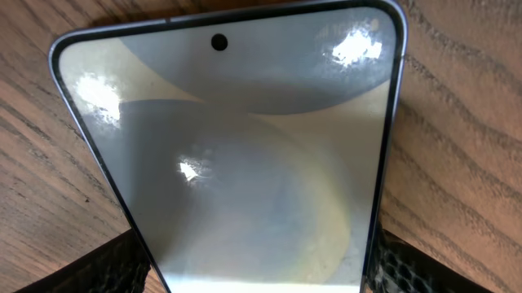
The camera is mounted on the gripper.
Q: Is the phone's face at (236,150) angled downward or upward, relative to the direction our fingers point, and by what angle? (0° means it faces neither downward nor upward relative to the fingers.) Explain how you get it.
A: Normal (right, down, forward): [-0.05, 0.45, -0.89]
Fingers: [0.01, -0.44, 0.90]
Result: down by 1°
